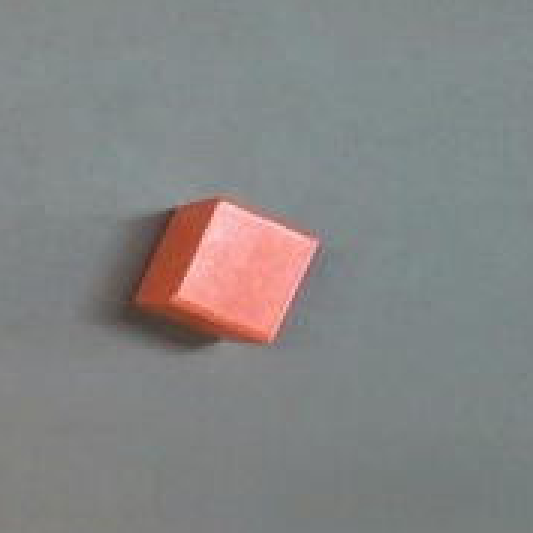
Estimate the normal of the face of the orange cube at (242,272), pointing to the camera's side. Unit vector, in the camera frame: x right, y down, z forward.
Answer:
[0.41, -0.01, -0.91]
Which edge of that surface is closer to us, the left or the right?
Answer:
left
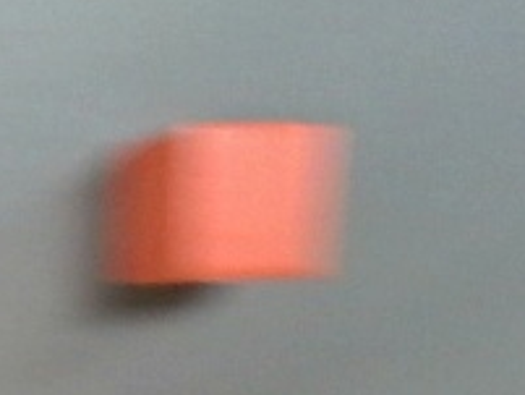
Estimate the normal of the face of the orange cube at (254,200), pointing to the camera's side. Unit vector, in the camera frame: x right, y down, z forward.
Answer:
[0.57, -0.06, -0.82]
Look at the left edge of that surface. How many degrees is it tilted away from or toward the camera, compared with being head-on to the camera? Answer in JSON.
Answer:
{"direction": "toward", "degrees": 35}
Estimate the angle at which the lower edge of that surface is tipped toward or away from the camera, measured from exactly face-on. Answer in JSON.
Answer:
{"direction": "toward", "degrees": 4}
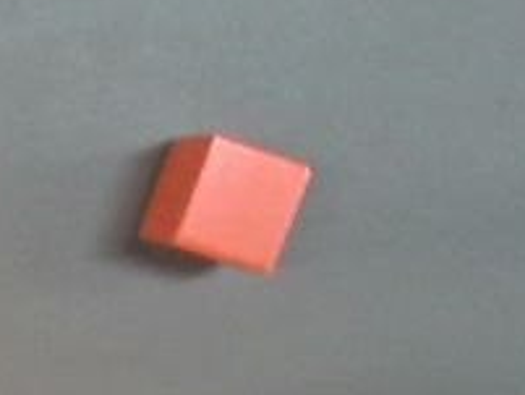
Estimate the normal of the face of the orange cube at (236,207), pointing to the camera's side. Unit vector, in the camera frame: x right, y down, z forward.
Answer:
[0.43, 0.05, -0.90]
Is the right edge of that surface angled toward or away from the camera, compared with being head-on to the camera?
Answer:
away
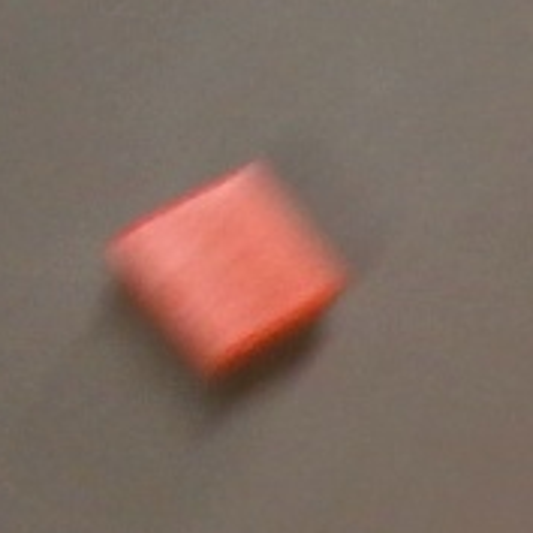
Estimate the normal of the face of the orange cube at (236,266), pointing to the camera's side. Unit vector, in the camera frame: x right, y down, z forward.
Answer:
[0.06, -0.20, -0.98]
